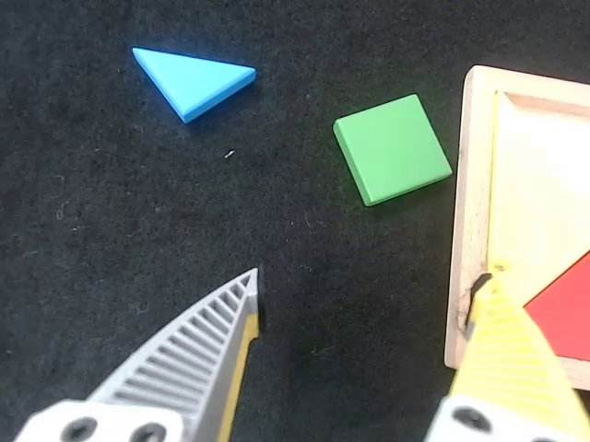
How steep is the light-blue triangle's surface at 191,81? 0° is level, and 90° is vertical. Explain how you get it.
Normal (right, down, forward): x=0.11, y=-0.21, z=-0.97
Up: x=0.10, y=-0.17, z=-0.98
Result: 3 deg
